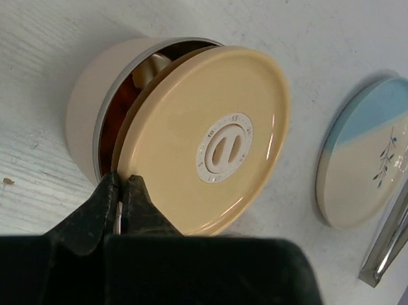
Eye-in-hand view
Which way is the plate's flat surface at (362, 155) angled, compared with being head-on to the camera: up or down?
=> Down.
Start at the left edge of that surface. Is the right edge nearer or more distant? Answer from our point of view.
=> More distant.
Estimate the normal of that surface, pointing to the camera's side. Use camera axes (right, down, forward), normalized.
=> [0.64, 0.30, -0.71]
